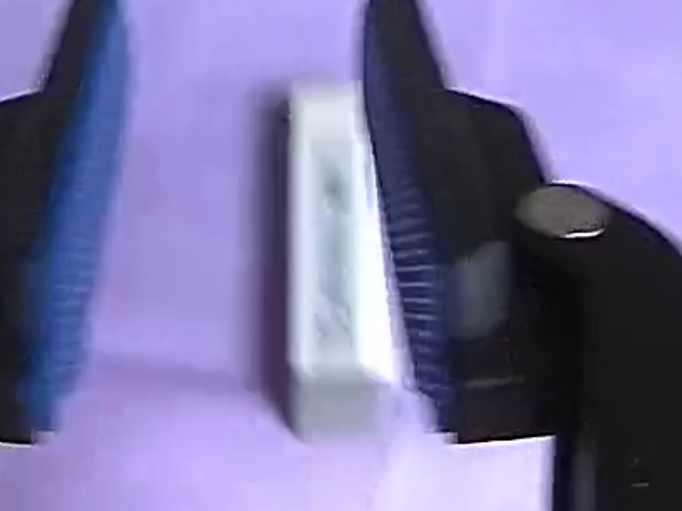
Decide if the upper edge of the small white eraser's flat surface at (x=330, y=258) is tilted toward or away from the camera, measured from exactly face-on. away
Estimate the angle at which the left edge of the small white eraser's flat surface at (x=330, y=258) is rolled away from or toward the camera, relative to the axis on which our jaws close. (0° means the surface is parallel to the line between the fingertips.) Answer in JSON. {"direction": "away", "degrees": 7}
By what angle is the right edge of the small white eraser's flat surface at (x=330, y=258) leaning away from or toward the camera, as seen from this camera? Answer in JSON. {"direction": "toward", "degrees": 3}
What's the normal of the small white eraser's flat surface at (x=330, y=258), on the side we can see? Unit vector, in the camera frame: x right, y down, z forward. (-0.05, -0.26, -0.96)
